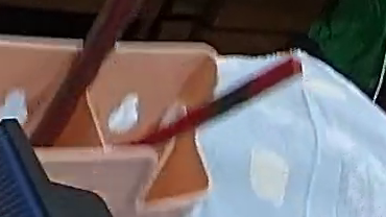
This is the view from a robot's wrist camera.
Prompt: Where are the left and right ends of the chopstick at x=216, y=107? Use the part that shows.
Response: x=129, y=149 and x=300, y=61

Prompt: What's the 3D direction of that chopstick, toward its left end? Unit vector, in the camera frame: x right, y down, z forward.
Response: (-0.79, 0.37, 0.50)

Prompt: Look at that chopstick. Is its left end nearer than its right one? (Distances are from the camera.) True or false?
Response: False

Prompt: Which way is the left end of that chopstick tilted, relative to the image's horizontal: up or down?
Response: Down

